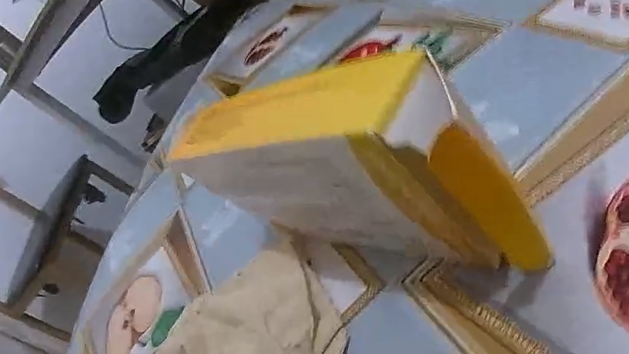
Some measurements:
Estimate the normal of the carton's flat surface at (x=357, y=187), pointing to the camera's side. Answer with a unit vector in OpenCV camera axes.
(-0.41, 0.84, -0.35)

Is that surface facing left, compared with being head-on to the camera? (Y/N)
Y

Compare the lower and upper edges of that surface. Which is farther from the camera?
The lower edge

